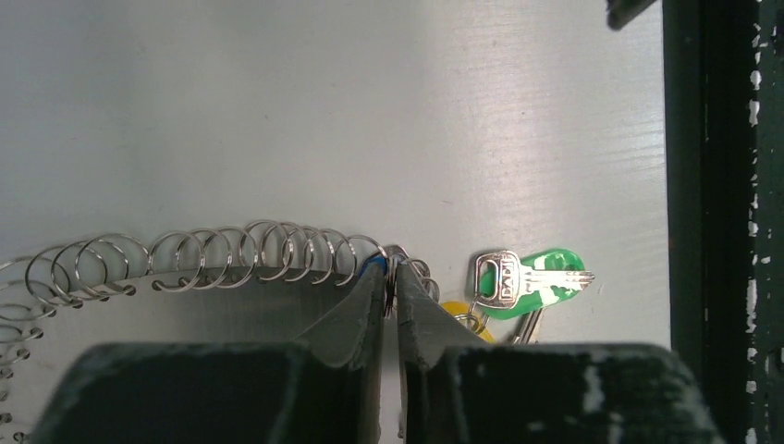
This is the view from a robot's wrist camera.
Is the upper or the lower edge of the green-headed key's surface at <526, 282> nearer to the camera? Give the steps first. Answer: Normal (right, down, forward): (0.15, 0.10, -0.98)
Result: the upper edge
